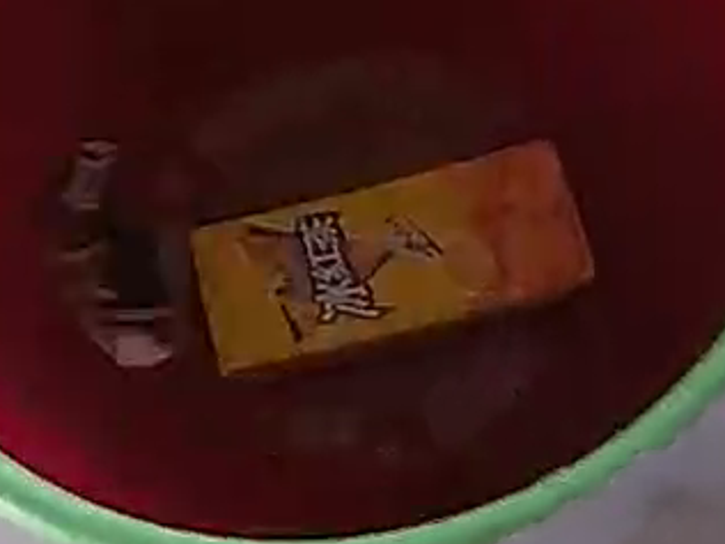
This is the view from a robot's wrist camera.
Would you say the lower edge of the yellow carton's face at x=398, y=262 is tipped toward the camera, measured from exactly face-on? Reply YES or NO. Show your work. Normal (right, down, forward): (-0.08, -0.24, -0.97)
Result: YES
